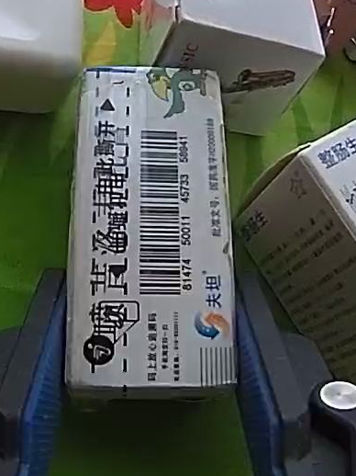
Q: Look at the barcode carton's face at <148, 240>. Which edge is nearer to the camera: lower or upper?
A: The lower edge
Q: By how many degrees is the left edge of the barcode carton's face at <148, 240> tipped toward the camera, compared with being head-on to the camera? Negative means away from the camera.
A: 8
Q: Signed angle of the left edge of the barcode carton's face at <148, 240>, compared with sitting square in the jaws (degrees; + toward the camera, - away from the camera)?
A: 6
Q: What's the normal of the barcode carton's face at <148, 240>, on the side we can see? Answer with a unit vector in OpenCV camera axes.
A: (0.18, -0.32, -0.93)
